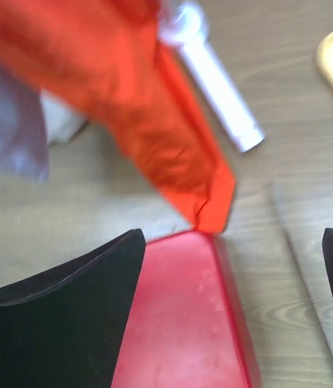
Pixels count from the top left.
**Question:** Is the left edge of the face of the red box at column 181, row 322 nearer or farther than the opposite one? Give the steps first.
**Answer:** Normal (right, down, forward): (-0.36, -0.18, -0.91)
Result: Farther.

